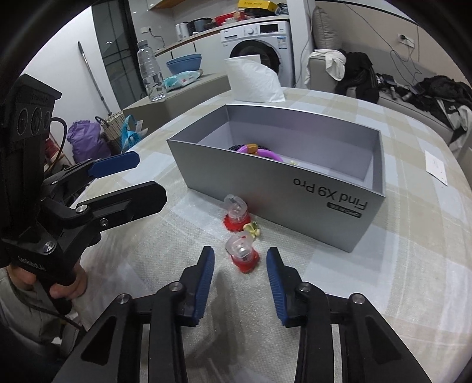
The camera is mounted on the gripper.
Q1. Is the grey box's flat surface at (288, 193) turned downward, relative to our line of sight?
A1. yep

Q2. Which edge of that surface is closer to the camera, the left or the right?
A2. the right edge

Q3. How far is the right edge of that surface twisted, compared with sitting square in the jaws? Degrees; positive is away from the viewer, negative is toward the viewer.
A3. -33

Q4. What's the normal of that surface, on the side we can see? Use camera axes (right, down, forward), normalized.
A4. (-0.56, 0.64, -0.53)

